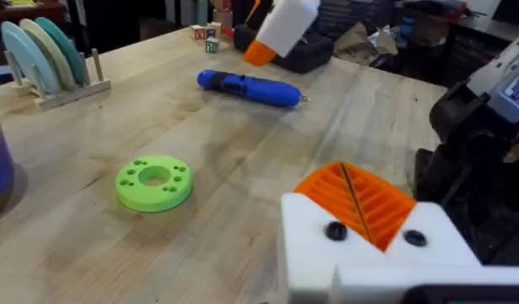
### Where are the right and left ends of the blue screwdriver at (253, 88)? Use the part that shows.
(307, 100) and (197, 76)

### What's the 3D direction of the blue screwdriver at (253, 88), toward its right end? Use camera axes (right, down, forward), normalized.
[0.96, 0.24, -0.16]

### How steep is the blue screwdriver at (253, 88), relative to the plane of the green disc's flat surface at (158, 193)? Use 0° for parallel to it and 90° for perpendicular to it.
1 degree

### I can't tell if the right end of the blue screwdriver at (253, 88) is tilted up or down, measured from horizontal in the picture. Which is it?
down

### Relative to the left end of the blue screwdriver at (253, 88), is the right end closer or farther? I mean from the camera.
closer

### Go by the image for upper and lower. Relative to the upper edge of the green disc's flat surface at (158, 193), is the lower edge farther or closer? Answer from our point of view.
closer

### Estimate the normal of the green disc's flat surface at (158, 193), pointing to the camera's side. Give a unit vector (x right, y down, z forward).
[0.12, -0.79, -0.60]

